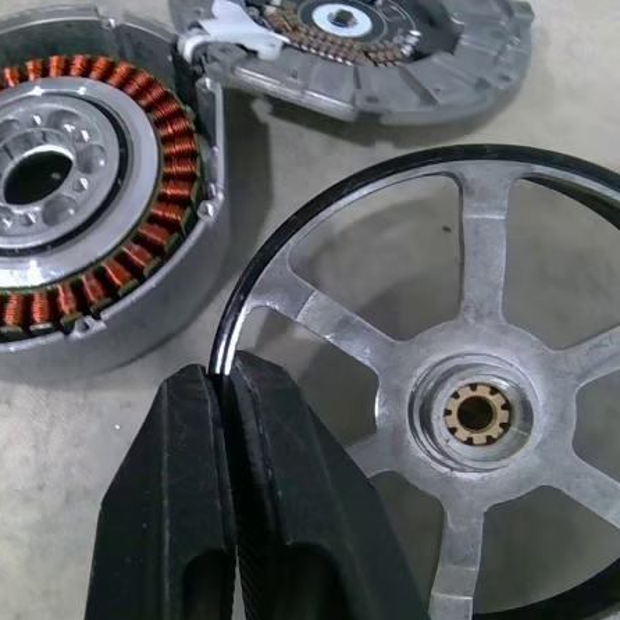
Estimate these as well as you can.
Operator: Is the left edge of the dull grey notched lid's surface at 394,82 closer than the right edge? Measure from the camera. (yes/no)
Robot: yes
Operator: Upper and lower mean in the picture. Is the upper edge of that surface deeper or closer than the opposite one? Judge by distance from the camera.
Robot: deeper
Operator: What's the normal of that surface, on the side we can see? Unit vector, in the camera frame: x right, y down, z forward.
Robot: [0.26, -0.60, -0.76]
